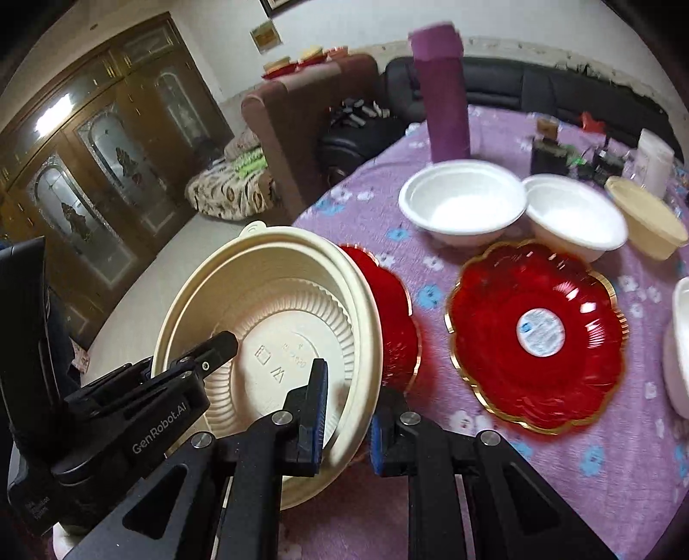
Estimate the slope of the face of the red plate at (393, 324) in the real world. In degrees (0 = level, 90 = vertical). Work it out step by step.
Normal (right, down, forward): (-0.28, -0.65, -0.70)
Up: (-0.25, -0.62, -0.75)
Result: 4 deg
